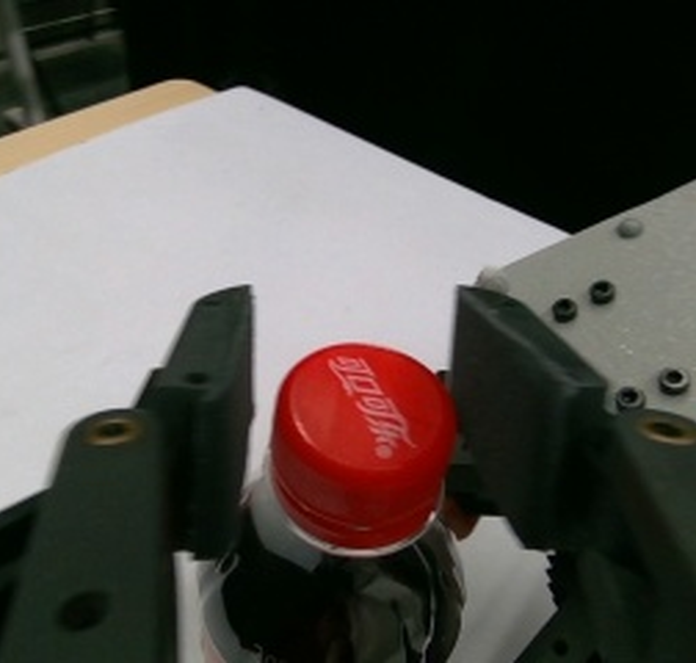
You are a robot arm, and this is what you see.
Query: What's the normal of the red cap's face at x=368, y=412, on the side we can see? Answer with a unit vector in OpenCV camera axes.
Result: [0.14, -0.68, -0.72]
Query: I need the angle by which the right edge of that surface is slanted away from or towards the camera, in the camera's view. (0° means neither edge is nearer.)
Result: away from the camera by 12°
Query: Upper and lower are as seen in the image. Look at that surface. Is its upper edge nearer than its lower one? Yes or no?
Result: no
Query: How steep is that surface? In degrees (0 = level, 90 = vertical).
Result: 1°
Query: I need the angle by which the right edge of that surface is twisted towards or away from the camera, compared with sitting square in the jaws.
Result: away from the camera by 5°
